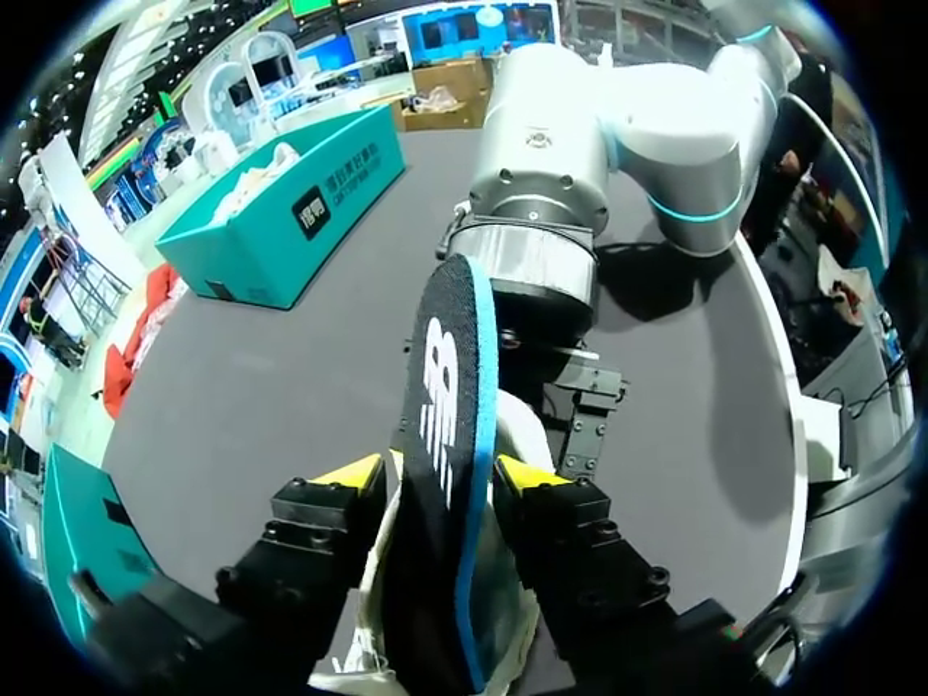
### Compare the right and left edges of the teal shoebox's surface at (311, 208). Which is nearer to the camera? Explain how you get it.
Normal (right, down, forward): x=0.95, y=0.19, z=-0.26
Result: left

